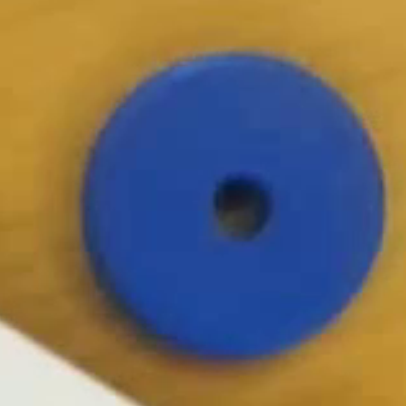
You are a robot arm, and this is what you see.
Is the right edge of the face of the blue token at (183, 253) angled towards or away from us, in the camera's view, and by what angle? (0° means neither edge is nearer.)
away from us by 5 deg

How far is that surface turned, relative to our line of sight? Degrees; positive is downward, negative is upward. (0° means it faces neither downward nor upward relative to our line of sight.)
2

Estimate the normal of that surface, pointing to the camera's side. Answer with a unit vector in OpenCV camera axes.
x=0.09, y=0.01, z=-1.00

